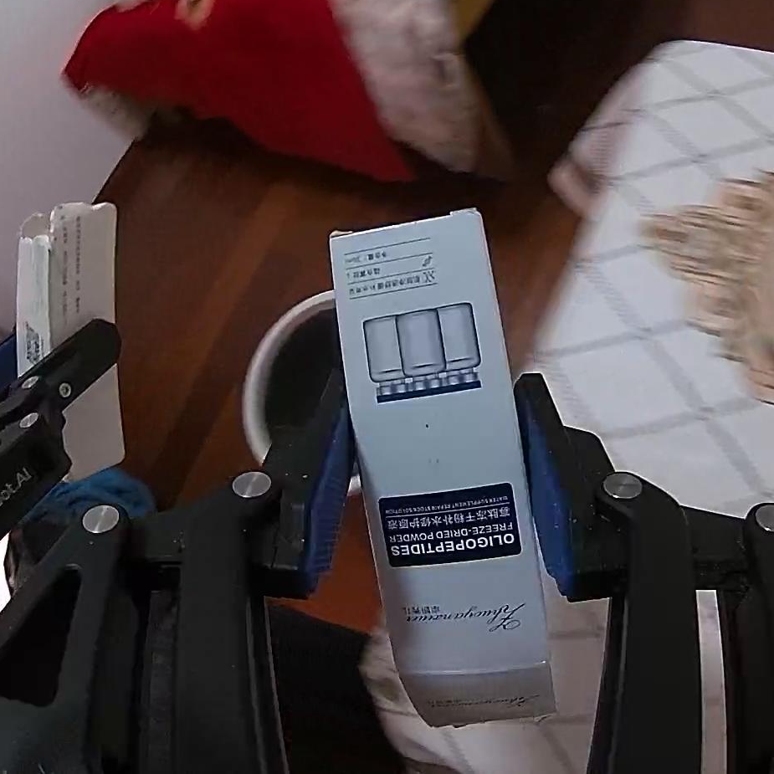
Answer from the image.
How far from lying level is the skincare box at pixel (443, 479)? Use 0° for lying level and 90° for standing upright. 21°.
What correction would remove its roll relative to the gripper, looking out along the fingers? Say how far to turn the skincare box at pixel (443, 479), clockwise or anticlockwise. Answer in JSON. {"turn": "clockwise", "degrees": 10}
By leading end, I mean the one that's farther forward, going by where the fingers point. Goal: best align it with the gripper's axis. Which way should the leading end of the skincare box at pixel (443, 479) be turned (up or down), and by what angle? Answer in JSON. {"turn": "down", "degrees": 64}
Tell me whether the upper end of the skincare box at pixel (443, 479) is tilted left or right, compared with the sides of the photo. Left.
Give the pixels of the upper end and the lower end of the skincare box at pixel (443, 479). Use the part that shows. (403, 219) and (487, 730)
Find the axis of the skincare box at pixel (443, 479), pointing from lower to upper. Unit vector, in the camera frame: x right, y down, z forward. x=-0.14, y=-0.99, z=-0.04
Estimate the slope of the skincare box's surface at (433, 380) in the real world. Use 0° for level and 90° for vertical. 22°.
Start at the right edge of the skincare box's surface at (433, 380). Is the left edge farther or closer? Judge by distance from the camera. Farther.
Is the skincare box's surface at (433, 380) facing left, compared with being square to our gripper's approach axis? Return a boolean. True
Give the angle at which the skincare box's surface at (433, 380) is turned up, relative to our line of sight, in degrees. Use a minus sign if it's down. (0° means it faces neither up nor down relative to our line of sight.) -1
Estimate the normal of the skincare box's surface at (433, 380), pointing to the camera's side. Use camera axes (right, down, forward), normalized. x=-0.24, y=0.02, z=-0.97
